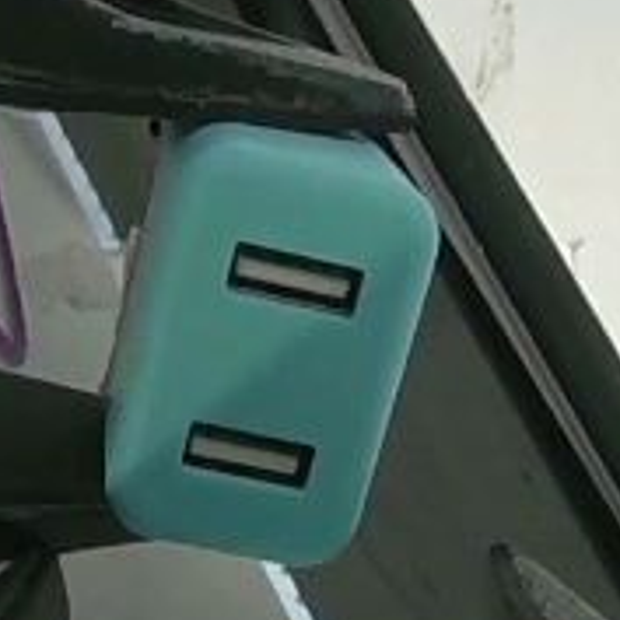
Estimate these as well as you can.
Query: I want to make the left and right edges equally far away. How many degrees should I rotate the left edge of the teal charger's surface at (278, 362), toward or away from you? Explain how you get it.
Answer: Normal (right, down, forward): x=0.08, y=0.24, z=-0.97
Result: Turn it away from me by 4°.
